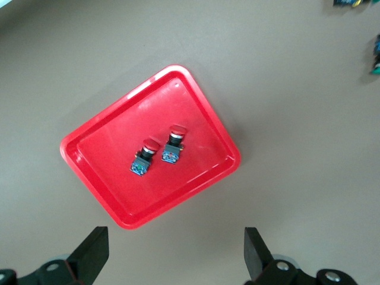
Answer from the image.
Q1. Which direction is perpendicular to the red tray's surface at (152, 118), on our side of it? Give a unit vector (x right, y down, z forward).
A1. x=-0.02, y=0.23, z=-0.97

